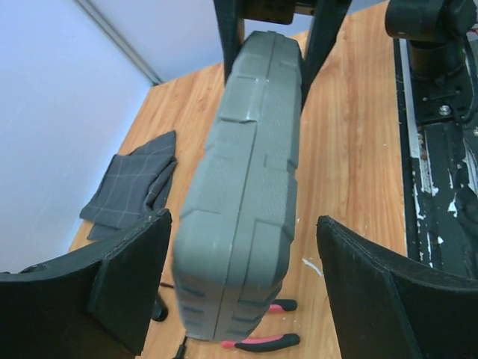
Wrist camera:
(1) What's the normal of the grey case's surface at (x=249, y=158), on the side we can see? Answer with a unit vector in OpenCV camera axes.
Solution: (0.10, -0.62, -0.78)
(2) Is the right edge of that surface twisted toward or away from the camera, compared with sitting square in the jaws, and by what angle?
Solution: Away by 6 degrees
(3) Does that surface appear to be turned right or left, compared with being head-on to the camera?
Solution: Right
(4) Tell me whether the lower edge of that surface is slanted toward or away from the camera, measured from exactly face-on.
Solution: Toward
